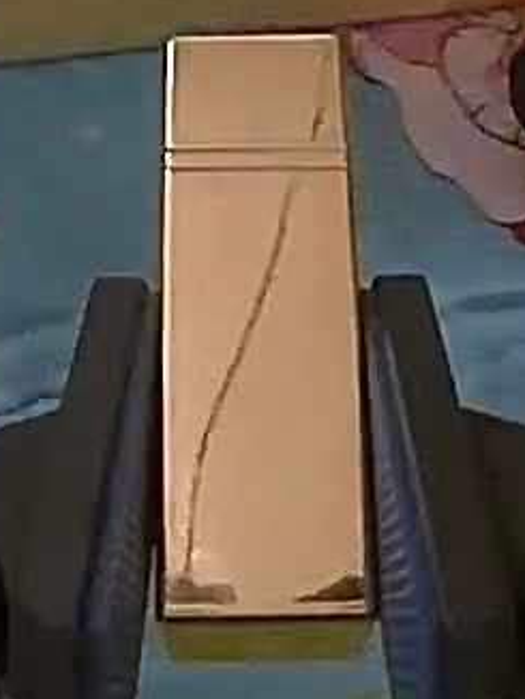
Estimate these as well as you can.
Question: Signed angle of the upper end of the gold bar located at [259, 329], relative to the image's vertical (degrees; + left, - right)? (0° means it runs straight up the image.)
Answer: 1

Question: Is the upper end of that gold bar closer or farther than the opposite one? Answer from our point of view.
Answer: farther

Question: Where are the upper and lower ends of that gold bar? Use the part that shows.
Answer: [254, 36] and [266, 620]

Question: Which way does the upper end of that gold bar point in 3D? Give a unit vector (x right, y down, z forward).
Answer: [-0.02, -0.91, 0.41]

